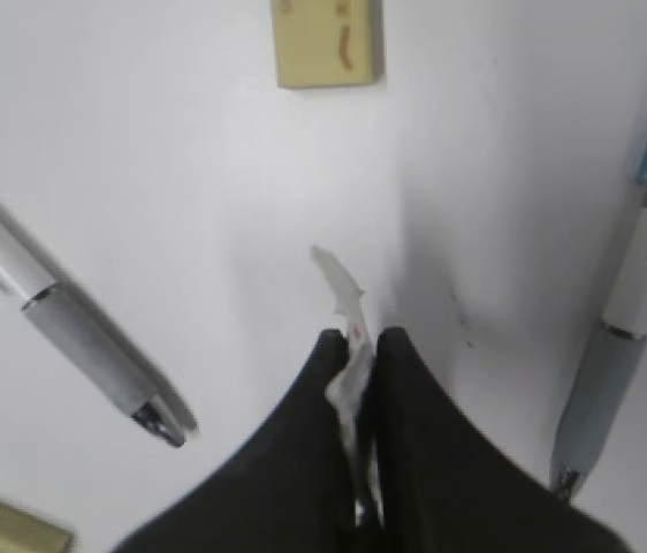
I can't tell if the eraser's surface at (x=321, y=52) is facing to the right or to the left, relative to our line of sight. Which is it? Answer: to the left
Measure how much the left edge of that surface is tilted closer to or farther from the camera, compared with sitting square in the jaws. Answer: 7° farther from the camera
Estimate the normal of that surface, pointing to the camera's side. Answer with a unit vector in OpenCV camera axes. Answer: [-0.17, 0.35, -0.92]
